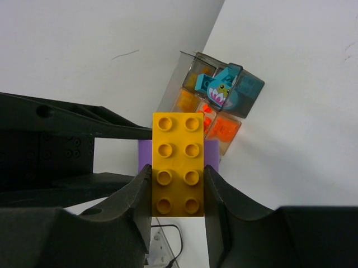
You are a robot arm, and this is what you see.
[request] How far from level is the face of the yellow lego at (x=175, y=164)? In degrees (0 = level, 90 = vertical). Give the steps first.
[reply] Normal (right, down, forward): (0.01, -0.18, -0.98)
Up: (-0.83, -0.22, -0.52)
Result: 57 deg
